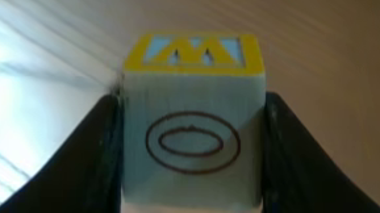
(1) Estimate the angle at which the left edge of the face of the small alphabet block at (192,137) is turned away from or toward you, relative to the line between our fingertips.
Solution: 1 degree away from me
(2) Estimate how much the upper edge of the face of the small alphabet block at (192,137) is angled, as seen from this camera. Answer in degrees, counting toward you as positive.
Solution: 23
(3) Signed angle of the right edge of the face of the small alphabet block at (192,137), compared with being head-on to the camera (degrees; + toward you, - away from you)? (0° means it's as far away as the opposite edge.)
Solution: 1
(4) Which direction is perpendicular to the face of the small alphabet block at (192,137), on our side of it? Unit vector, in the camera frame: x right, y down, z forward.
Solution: x=-0.02, y=0.32, z=-0.95
